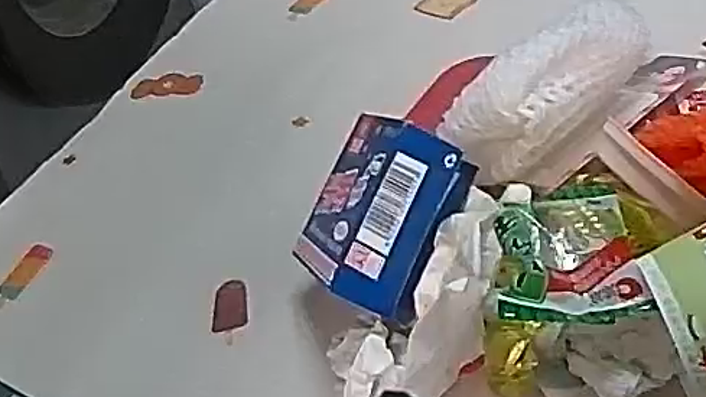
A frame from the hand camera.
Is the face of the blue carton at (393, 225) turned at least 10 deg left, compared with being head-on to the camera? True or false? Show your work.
Normal (right, down, forward): x=-0.55, y=-0.27, z=-0.79
Result: true

